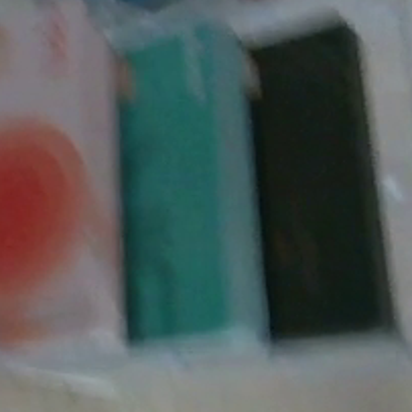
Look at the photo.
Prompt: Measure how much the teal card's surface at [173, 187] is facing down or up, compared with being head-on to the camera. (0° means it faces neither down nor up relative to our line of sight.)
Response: 21 degrees up.

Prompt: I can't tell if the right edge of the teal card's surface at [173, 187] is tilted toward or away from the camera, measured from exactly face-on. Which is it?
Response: Toward the camera.

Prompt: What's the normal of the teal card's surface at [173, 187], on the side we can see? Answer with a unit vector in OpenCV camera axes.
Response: [-0.30, -0.31, -0.90]

